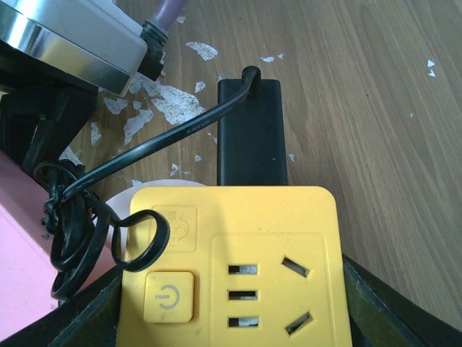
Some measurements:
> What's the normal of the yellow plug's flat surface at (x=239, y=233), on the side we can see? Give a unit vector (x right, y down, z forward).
(0.02, -0.29, -0.96)
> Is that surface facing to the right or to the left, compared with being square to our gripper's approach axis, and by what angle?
3 degrees right
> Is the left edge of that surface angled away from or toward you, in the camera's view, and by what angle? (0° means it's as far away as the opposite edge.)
3 degrees toward
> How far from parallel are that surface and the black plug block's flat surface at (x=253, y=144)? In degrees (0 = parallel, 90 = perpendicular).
1 degree
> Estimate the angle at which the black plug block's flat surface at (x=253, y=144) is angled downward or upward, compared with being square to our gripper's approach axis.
43 degrees up
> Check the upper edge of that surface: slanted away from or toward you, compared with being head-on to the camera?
away
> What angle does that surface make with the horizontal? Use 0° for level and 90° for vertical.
5 degrees
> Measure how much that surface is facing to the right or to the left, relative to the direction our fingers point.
2 degrees right
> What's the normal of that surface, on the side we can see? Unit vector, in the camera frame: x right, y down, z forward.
(0.01, -0.30, -0.95)
